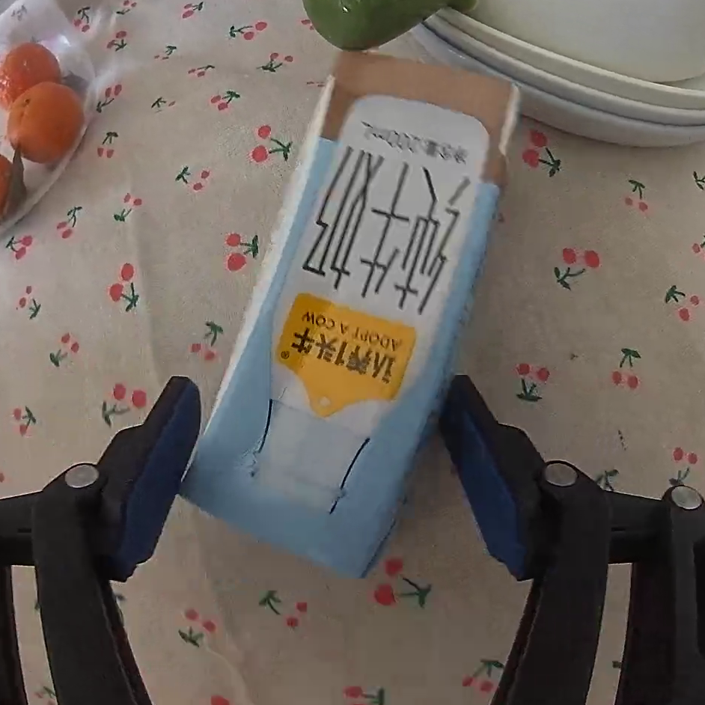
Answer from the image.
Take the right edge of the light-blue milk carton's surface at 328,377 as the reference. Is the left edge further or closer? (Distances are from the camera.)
Further.
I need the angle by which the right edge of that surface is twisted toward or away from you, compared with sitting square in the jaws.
Toward by 10°.
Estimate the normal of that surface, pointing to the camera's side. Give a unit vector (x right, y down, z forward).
x=-0.11, y=-0.05, z=-0.99
